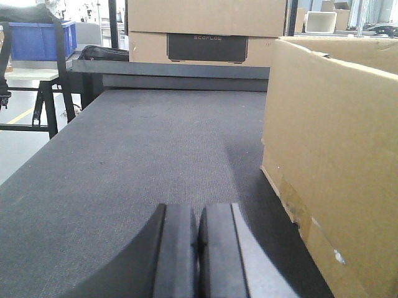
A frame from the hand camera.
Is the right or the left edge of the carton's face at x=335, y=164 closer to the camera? right
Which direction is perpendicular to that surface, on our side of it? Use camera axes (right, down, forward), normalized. (-1.00, 0.04, -0.06)
